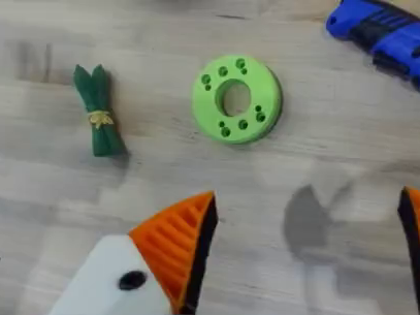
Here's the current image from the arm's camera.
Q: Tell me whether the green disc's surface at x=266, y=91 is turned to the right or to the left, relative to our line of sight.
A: left
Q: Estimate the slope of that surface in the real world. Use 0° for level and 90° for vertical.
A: 0°
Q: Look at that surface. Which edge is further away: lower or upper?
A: upper
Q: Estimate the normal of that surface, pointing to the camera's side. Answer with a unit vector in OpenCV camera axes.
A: (-0.39, -0.07, -0.92)
